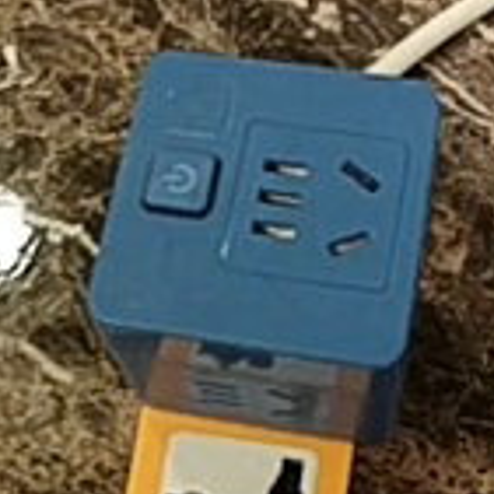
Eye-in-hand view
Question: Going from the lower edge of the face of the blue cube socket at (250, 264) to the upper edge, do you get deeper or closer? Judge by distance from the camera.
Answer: Deeper.

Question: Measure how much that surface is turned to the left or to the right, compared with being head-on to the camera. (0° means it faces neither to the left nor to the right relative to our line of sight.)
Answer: 4 degrees left.

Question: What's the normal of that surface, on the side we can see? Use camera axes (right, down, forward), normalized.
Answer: (-0.07, -0.38, -0.92)

